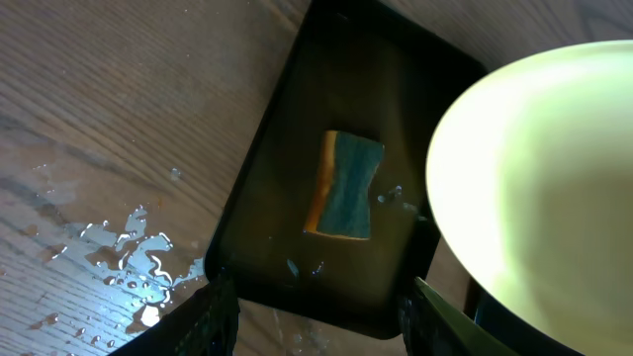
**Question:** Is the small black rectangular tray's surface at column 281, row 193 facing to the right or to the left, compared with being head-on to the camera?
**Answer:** To the right.

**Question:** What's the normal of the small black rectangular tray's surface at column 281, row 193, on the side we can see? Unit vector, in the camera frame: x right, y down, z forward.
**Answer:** x=0.25, y=0.02, z=-0.97

